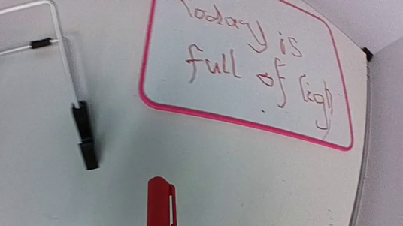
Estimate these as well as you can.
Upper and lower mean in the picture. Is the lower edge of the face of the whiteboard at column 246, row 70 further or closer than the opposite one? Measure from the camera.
Closer.
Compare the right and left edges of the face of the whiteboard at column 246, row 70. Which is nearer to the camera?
Left.
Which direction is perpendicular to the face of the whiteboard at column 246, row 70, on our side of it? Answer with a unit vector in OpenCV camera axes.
(0.33, -0.38, -0.87)
